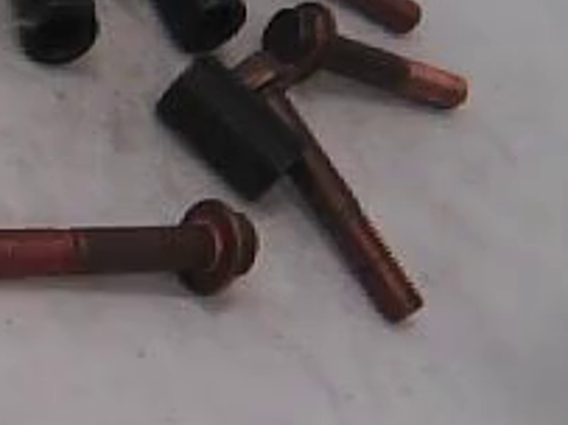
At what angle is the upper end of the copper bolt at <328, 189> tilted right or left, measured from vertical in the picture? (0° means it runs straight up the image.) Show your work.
Ends: upper <253, 54>; lower <403, 322>
Result: Left by 29 degrees.

